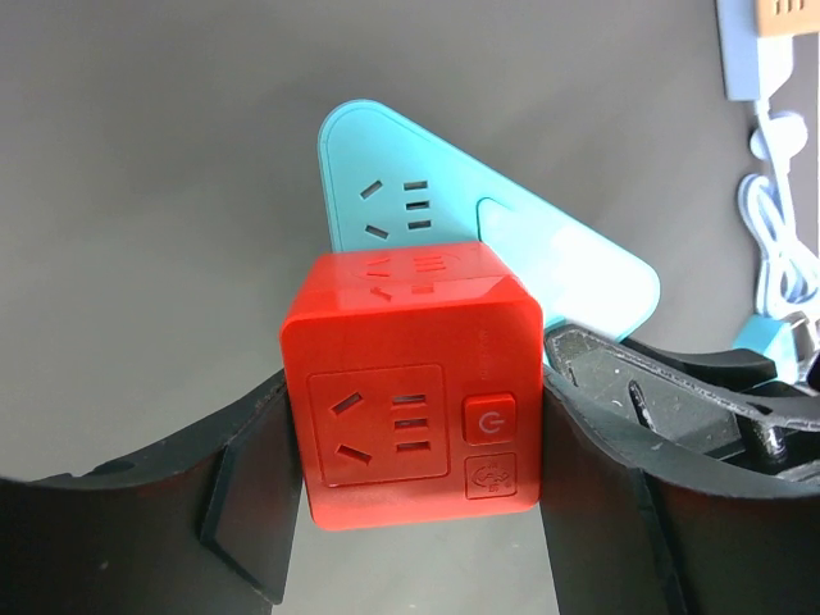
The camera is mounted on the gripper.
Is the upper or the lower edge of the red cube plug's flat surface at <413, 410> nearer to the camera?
The upper edge.

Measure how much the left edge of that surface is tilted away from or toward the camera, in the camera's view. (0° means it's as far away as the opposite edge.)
Toward the camera by 4 degrees.

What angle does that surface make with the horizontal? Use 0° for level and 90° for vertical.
28 degrees.

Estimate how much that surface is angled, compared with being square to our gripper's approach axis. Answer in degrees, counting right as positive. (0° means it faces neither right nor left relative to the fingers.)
6

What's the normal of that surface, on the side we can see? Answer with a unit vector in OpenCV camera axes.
(0.06, 0.33, -0.94)

